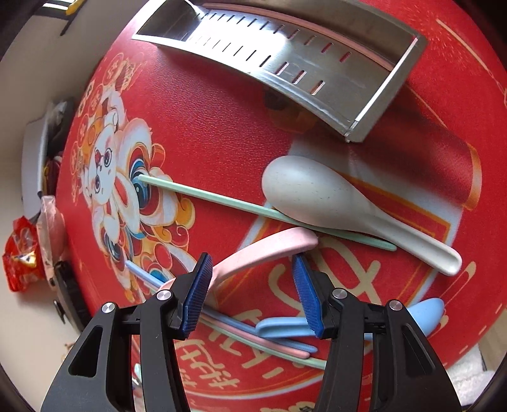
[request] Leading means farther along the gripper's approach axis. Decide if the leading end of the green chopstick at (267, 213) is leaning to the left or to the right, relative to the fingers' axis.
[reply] to the left
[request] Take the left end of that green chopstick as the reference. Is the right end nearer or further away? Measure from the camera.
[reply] nearer
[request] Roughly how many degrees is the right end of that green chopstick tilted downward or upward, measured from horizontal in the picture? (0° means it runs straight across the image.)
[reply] 16° downward
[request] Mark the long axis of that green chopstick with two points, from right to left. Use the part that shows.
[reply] (396, 249) and (137, 176)
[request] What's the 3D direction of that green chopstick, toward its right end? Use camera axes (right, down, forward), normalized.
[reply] [0.90, 0.25, -0.36]
